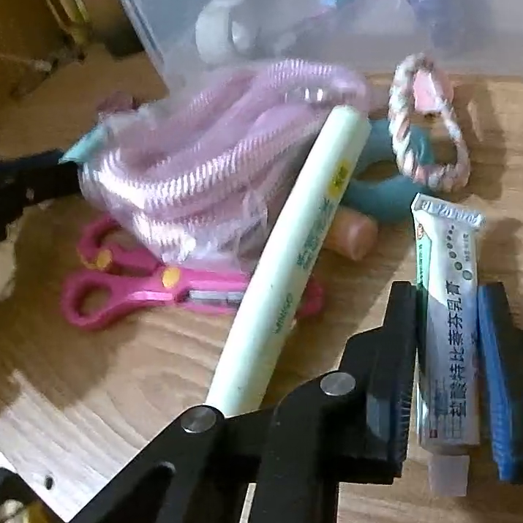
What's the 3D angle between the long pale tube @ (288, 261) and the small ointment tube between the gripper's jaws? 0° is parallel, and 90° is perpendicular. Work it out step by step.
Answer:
Ends: lower (231, 418); upper (356, 107)
Axis, upper to lower (right, down, forward): [-0.40, 0.91, -0.15]
Other ends: upper (444, 194); lower (452, 469)
Other axis, lower to upper: [0.16, -0.92, 0.35]
Result: 18°
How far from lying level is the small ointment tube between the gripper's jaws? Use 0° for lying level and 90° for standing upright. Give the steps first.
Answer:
Ends: upper (444, 194); lower (452, 469)
Axis, lower to upper (right, down, forward): [0.16, -0.92, 0.35]
Up: [-0.41, -0.52, -0.75]
Result: 9°
